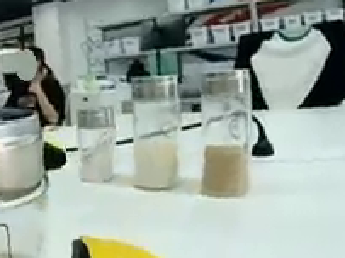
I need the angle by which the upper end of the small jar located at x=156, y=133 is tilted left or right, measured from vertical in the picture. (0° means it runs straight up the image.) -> left by 1°
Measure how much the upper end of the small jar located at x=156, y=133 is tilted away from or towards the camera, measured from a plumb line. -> 0°
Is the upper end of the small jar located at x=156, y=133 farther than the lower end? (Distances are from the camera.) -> no
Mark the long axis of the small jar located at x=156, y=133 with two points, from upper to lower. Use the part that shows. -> x=153, y=77 and x=156, y=189
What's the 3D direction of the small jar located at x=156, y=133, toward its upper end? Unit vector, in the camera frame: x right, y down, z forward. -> x=-0.04, y=-0.99, z=-0.14
